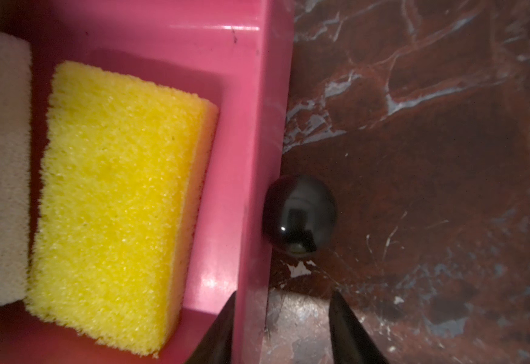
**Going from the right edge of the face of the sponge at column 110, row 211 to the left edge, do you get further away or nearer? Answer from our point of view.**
further away

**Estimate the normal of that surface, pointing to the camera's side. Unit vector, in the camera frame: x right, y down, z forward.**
(-0.20, 0.03, -0.98)

